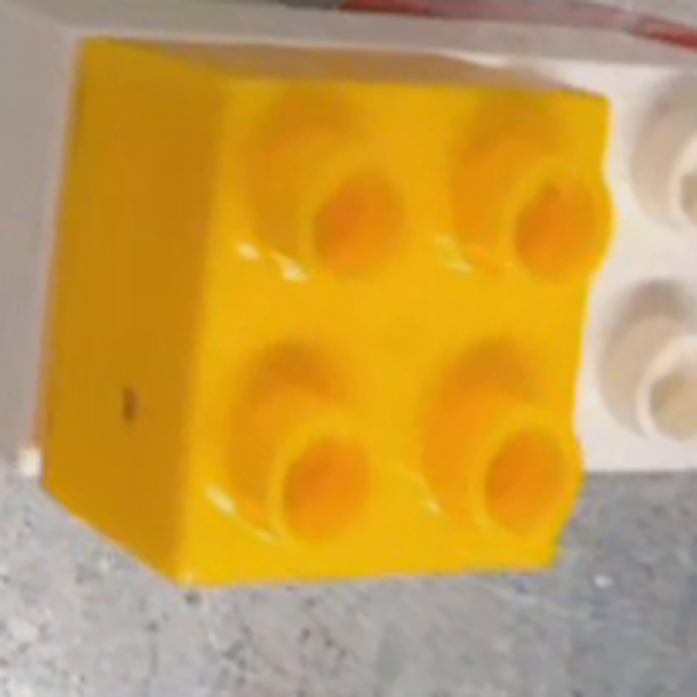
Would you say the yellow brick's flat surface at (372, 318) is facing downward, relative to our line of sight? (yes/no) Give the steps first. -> Normal (right, down, forward): (0.52, 0.21, -0.82)
Result: Yes
